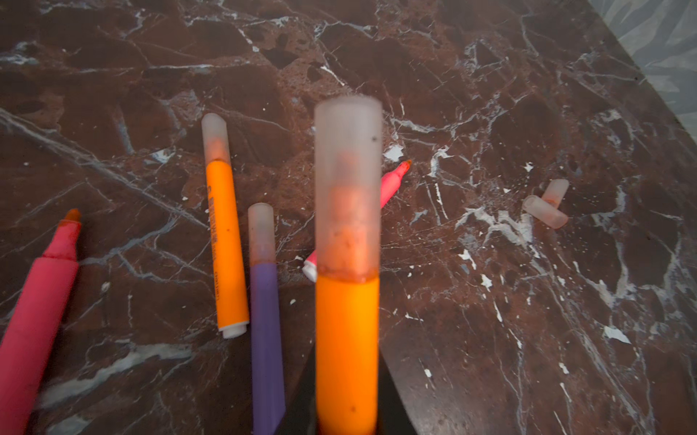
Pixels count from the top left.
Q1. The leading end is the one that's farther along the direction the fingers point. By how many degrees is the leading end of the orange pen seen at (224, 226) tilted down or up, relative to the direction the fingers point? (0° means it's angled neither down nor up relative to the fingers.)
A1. 45 degrees up

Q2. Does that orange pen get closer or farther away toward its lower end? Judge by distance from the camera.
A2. closer

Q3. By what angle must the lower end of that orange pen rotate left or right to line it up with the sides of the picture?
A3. turn it 6 degrees left

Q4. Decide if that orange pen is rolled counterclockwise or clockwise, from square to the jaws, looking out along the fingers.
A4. counterclockwise

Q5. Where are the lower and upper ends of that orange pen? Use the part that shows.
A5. (235, 337) and (213, 113)

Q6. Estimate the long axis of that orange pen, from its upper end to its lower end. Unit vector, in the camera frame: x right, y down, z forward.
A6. (0.25, 0.92, -0.30)

